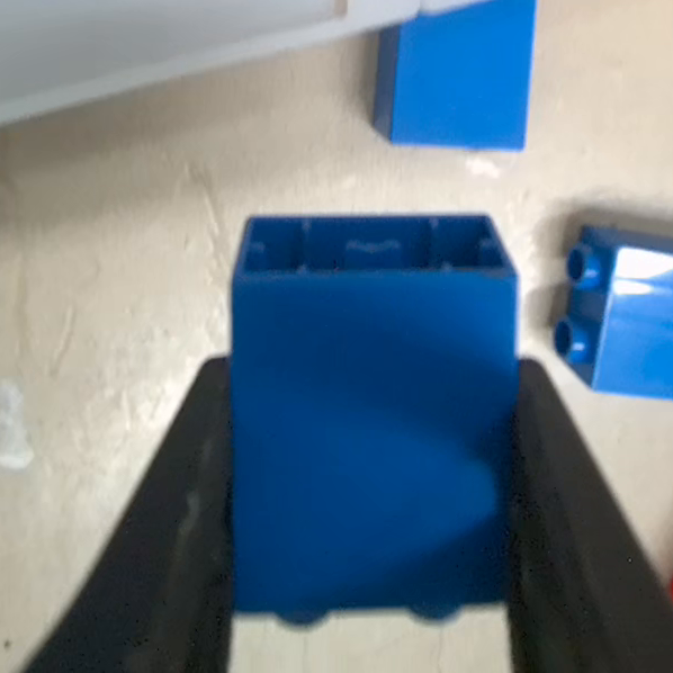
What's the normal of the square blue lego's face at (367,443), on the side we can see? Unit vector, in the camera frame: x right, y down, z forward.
(-0.01, 0.42, -0.91)
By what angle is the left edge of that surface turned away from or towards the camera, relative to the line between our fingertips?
Towards the camera by 2°
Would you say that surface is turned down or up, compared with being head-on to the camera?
Down
